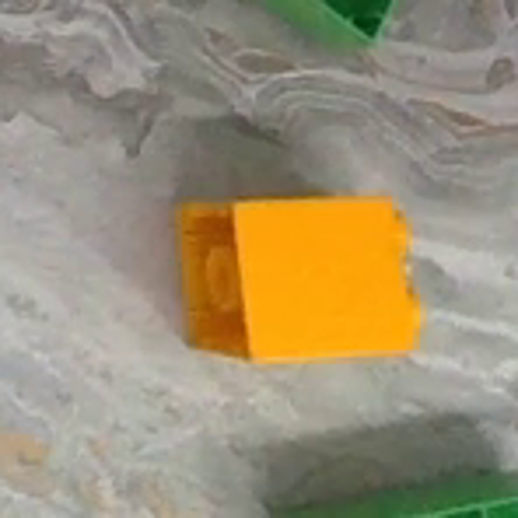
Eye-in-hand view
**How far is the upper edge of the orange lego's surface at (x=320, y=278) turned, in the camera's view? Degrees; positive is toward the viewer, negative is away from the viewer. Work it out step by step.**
Normal (right, down, forward): (0.43, 0.01, -0.90)
Result: 1

